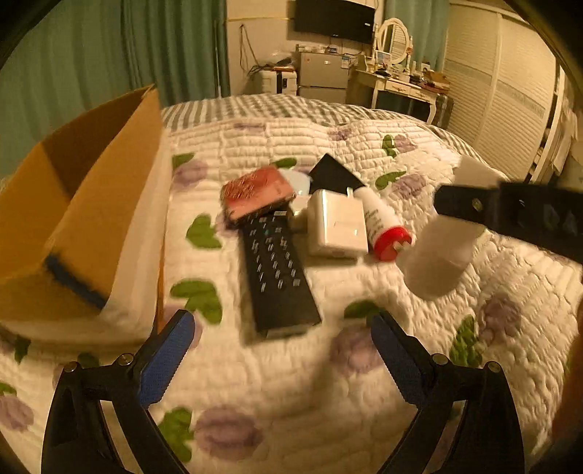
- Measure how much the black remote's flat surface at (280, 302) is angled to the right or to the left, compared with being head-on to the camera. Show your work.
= Normal (right, down, forward): x=0.06, y=-0.71, z=-0.70
Result: 1° right
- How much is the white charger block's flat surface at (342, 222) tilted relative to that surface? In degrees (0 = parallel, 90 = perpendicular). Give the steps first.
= Normal (right, down, forward): x=0.32, y=-0.37, z=-0.87
Other normal: x=0.06, y=-0.71, z=-0.70
Result: 27°
